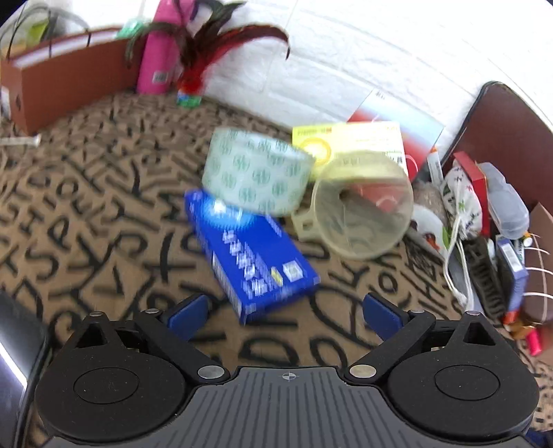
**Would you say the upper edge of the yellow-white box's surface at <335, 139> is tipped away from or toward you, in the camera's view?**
Away

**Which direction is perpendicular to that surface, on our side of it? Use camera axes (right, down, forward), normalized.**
[-0.28, -0.28, -0.92]

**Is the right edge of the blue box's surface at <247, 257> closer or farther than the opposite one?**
Farther

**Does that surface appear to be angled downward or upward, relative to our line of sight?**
Up

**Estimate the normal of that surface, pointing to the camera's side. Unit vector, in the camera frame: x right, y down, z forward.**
[0.23, -0.70, -0.67]

